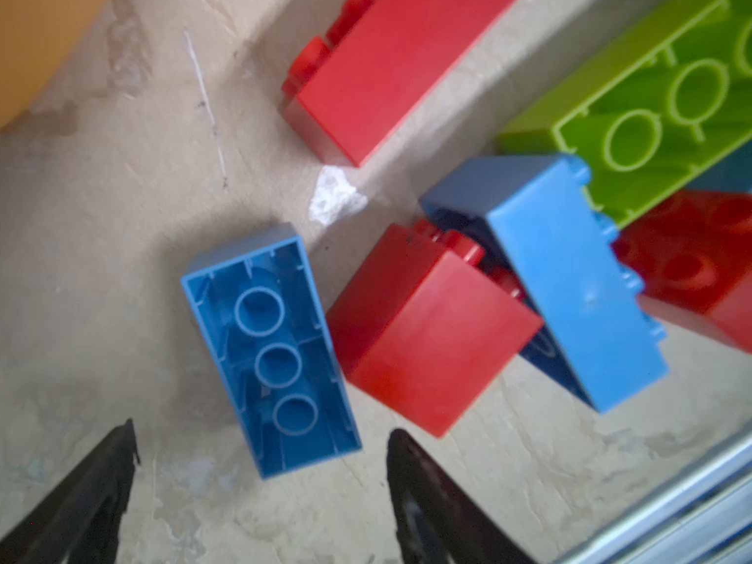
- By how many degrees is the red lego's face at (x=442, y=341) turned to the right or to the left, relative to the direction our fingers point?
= To the left by 1°.
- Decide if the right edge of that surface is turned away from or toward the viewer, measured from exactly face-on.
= Away from the viewer.
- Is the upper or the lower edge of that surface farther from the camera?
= The lower edge.
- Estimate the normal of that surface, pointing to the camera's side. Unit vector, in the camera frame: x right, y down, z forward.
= (0.31, 0.32, -0.89)
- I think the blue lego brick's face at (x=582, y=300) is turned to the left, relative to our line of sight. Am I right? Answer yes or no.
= No.
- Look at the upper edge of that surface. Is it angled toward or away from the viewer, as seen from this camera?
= Toward the viewer.
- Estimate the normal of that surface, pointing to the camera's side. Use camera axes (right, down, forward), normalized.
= (0.30, 0.36, -0.88)
